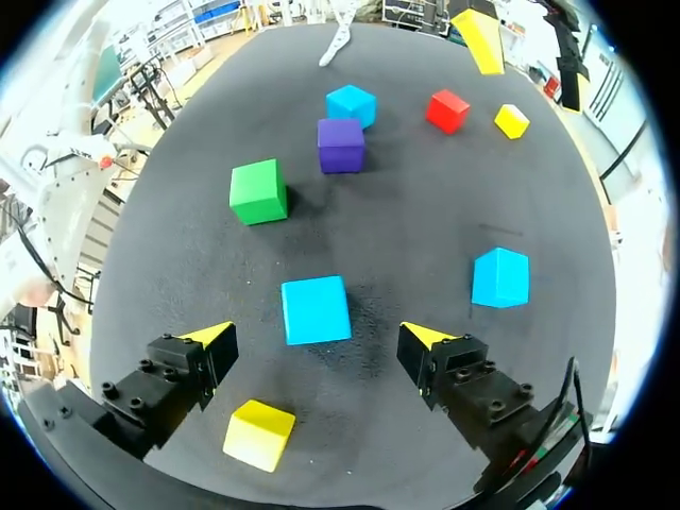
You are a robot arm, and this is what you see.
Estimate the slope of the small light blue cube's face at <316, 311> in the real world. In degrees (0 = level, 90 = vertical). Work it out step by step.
Normal (right, down, forward): [0.02, -0.33, -0.94]
Up: [0.00, -0.30, -0.96]
Result: 3°
